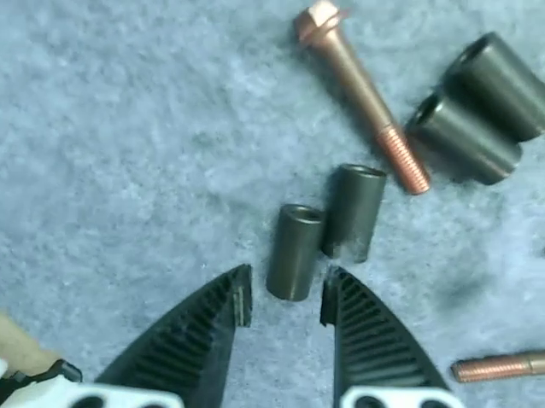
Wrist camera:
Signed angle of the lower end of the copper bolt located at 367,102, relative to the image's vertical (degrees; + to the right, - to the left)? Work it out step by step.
Ends: lower 424,191; upper 307,7
Result: 32
